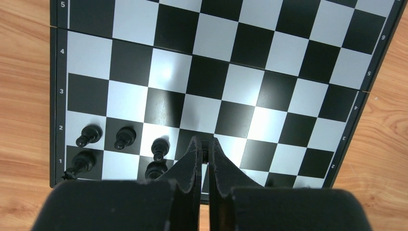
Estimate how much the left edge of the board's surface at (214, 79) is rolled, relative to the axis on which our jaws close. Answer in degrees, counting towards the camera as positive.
5
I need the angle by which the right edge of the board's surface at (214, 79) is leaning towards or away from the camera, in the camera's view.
8° away
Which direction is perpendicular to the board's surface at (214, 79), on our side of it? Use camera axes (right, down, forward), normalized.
x=0.08, y=0.27, z=-0.96
